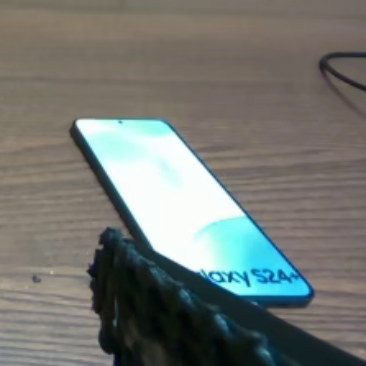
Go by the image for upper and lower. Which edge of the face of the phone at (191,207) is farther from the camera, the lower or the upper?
The upper edge
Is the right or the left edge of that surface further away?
The right edge
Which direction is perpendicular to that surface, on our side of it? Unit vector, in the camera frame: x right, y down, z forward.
[0.33, -0.75, -0.57]
